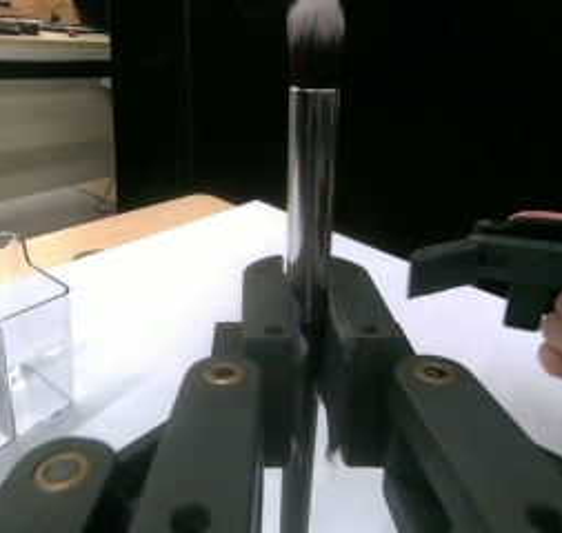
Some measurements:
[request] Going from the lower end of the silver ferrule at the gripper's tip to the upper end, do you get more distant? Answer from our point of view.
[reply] no
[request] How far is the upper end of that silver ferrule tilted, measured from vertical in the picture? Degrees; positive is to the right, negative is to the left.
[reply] 3
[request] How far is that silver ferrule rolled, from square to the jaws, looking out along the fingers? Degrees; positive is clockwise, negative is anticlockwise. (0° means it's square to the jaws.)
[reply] 1
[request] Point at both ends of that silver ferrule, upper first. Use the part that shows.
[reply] (317, 87) and (306, 320)
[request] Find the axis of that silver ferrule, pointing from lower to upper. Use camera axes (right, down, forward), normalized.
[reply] [0.03, -0.94, -0.33]
